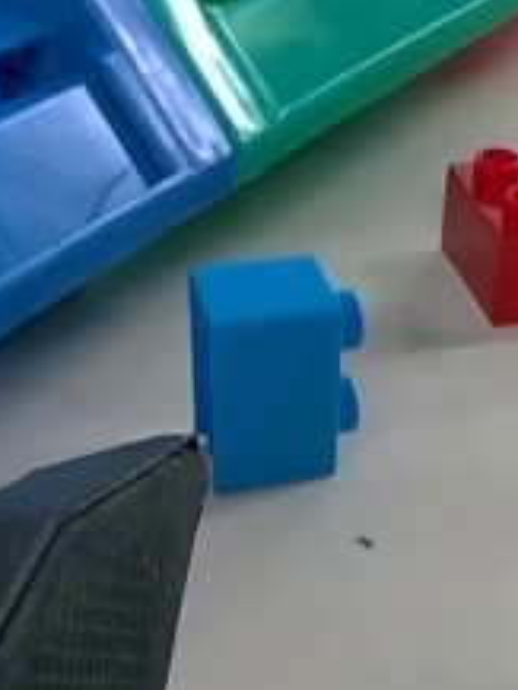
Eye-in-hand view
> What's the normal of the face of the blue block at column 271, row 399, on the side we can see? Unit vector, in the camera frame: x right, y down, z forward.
x=0.14, y=0.49, z=-0.86
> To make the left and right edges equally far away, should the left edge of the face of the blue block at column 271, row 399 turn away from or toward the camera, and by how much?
Turn it 10 deg away from the camera
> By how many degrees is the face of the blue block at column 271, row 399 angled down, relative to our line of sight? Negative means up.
32
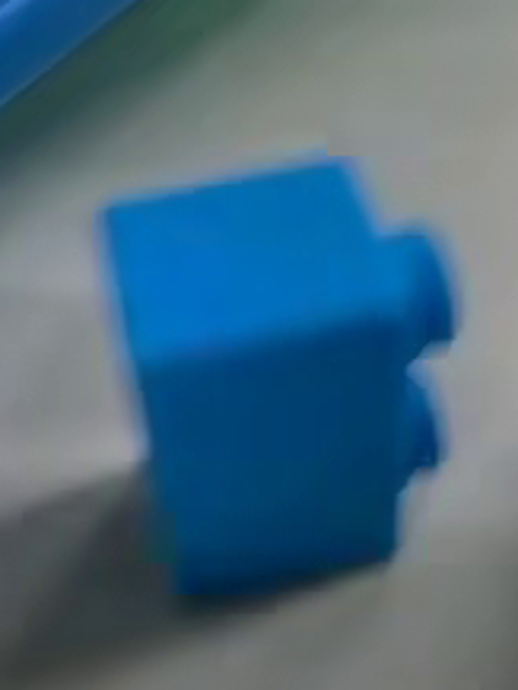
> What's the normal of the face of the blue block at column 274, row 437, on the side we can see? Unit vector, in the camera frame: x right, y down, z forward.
x=0.14, y=0.69, z=-0.71
